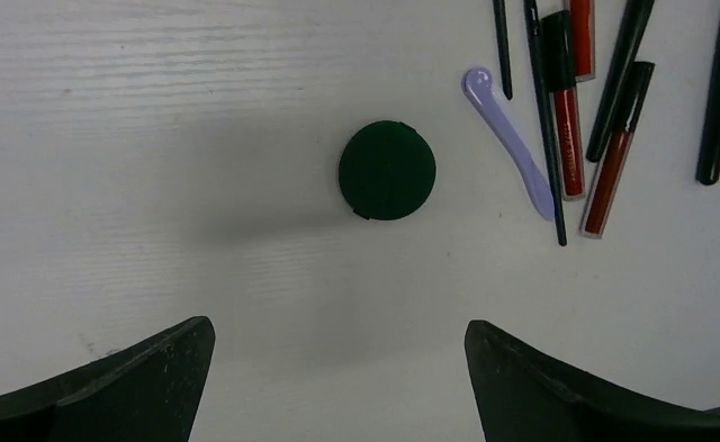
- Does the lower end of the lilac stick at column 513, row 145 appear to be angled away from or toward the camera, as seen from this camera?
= Away from the camera
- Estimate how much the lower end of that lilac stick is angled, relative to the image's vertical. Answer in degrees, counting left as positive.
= -31
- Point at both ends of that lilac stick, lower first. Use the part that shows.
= column 556, row 218 and column 468, row 70
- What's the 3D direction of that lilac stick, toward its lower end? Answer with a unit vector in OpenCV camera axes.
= (0.61, 0.71, 0.35)
